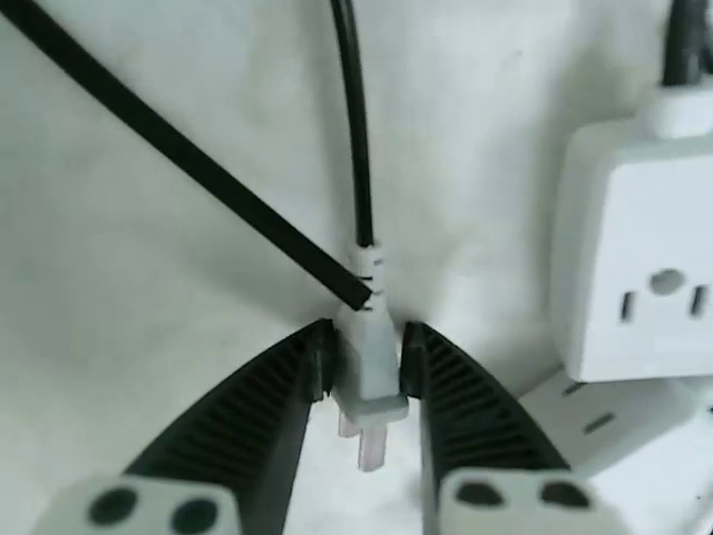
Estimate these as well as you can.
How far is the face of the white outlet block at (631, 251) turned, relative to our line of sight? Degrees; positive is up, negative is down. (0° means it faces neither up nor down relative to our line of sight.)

-32

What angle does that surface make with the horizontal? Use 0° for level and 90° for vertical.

3°

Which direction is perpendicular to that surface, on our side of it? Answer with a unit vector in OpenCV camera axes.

x=-0.09, y=0.52, z=-0.85

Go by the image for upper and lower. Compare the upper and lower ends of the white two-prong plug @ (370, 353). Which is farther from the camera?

lower

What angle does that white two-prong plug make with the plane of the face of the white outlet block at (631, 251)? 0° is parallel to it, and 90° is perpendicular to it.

22°

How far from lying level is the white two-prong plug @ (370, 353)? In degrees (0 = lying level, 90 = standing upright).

24°

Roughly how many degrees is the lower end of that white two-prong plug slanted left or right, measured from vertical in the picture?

left by 1°

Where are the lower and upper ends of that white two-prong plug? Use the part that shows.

(367, 470) and (373, 245)

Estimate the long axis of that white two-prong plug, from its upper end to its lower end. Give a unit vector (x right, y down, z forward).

x=-0.02, y=0.99, z=0.16

